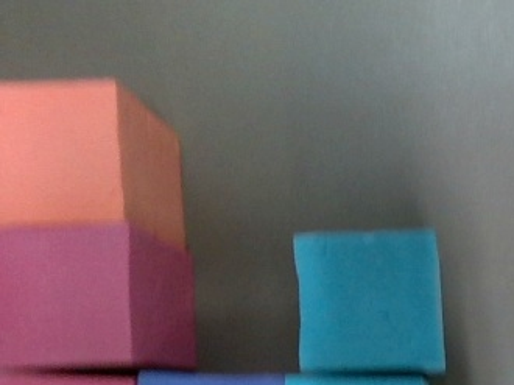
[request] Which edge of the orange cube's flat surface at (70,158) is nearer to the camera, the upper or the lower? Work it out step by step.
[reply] Normal (right, down, forward): (-0.31, -0.29, -0.90)
Result: Lower
